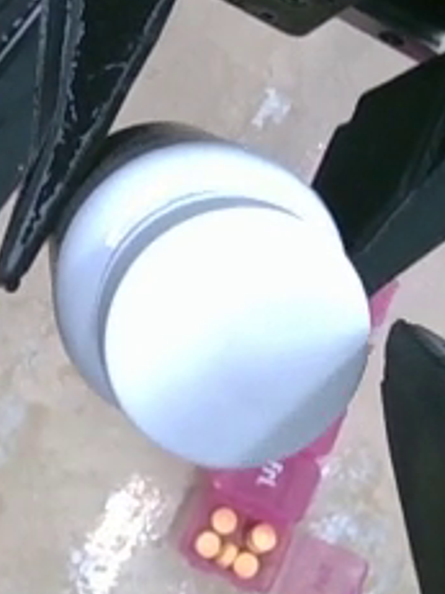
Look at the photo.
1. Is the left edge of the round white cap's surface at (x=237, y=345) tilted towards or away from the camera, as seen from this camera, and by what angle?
13 deg towards
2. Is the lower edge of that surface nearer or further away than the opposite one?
further away
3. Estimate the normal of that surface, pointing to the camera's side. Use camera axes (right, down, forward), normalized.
(0.21, 0.23, -0.95)
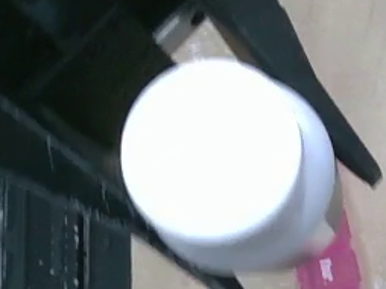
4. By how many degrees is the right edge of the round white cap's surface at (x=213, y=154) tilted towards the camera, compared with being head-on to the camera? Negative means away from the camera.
15
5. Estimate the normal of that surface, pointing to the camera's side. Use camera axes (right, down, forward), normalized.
(-0.28, -0.24, -0.93)
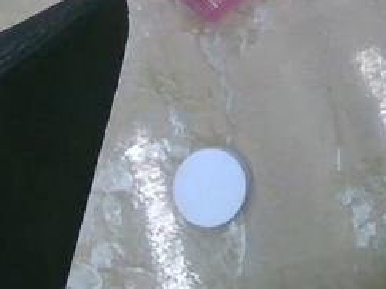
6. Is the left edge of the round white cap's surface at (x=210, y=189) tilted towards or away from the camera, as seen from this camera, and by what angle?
10 deg away
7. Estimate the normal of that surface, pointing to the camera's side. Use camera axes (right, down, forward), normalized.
(-0.20, -0.03, -0.98)
